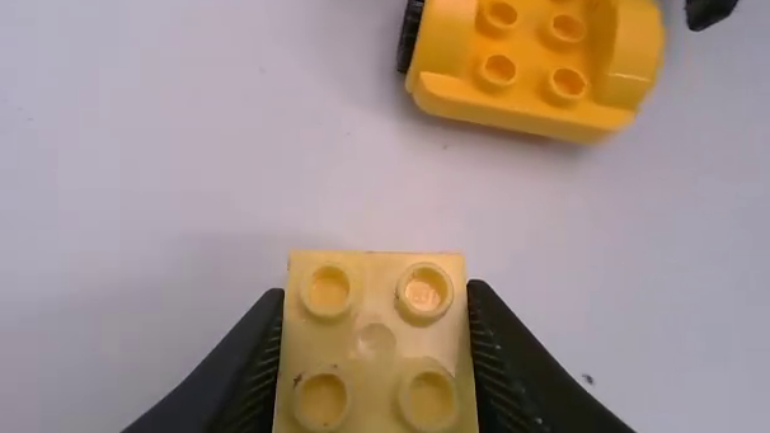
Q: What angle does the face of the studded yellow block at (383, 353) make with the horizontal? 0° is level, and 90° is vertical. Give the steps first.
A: Normal (right, down, forward): [0.06, -0.28, -0.96]
Up: [0.13, -0.26, -0.96]
Result: 4 degrees
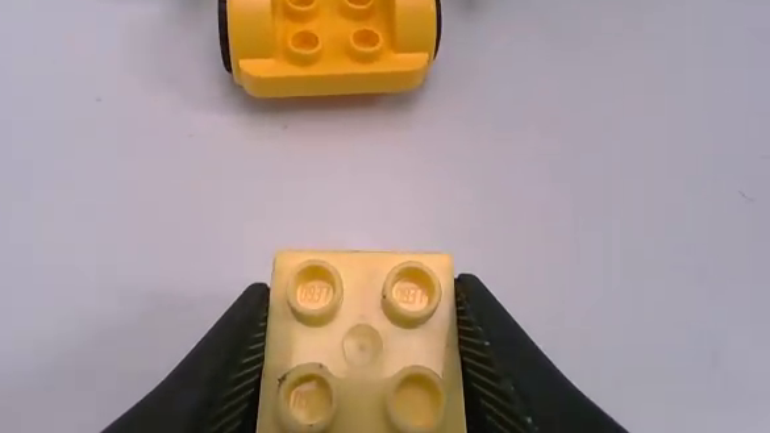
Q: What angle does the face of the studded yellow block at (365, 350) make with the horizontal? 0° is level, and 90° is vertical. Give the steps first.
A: Normal (right, down, forward): [0.06, -0.37, -0.93]
Up: [0.14, -0.40, -0.91]
Result: 5 degrees
